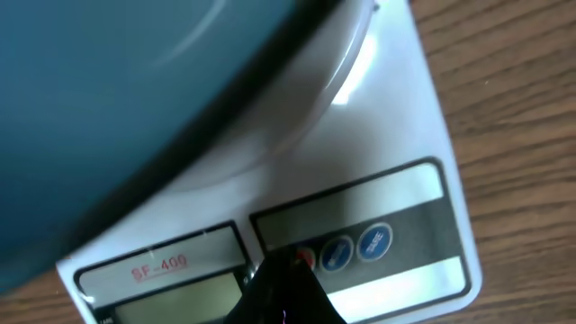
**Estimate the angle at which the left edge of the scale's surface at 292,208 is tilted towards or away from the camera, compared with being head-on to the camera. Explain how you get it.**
Normal (right, down, forward): (-0.04, 0.17, -0.98)
Result: 2° away from the camera

